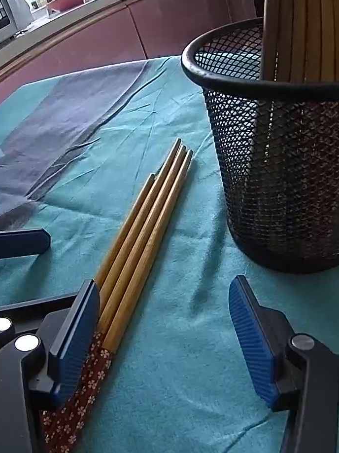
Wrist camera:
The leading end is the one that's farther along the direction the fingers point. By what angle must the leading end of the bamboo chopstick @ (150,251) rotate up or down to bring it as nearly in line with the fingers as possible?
turn it down by 38°
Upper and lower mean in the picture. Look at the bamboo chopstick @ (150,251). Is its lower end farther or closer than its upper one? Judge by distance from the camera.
closer
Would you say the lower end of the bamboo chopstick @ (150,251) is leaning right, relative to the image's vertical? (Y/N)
N
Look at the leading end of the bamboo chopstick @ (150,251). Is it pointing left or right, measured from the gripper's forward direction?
right
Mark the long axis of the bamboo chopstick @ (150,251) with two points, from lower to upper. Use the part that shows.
(108,351) and (191,151)
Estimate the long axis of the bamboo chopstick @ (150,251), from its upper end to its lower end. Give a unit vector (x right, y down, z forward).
[-0.30, 0.78, -0.54]
